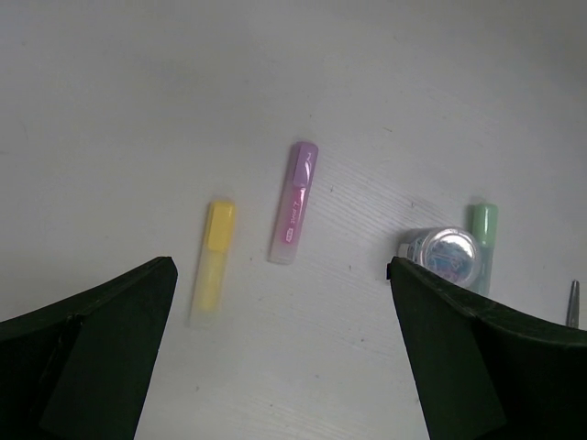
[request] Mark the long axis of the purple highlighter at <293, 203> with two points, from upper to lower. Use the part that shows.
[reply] <307, 142> and <280, 263>
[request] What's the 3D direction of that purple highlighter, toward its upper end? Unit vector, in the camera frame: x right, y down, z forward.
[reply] [0.21, -0.97, 0.06]
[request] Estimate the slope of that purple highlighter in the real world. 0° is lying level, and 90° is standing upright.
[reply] 1°
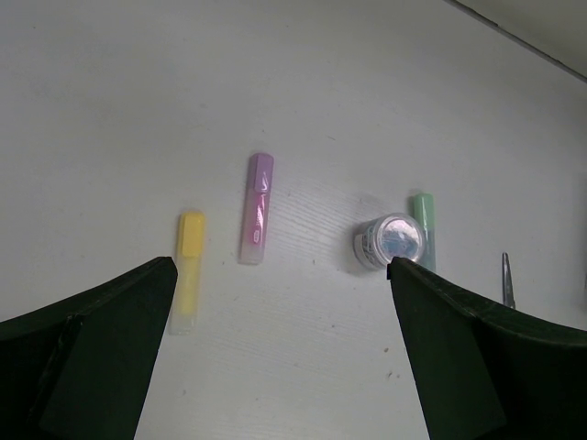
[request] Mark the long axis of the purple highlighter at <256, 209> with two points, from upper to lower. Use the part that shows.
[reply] <263, 153> and <250, 264>
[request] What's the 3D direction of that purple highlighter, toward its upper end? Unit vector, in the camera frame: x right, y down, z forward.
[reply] [0.10, -0.98, 0.16]
